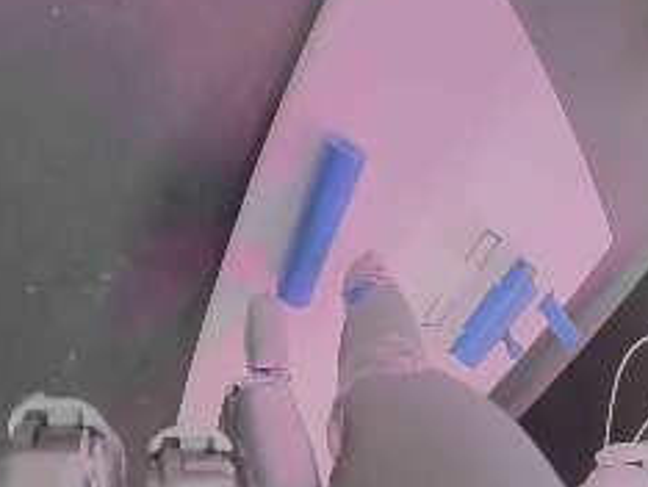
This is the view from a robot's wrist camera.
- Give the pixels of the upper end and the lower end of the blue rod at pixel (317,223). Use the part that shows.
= (350,141) and (287,304)
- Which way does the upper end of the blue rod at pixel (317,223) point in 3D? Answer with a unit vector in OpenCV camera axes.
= [0.40, -0.82, -0.42]
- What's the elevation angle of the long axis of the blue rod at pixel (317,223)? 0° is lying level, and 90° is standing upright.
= 1°
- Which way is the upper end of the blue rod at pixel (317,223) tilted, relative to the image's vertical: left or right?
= right
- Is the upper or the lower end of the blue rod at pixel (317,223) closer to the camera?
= the upper end
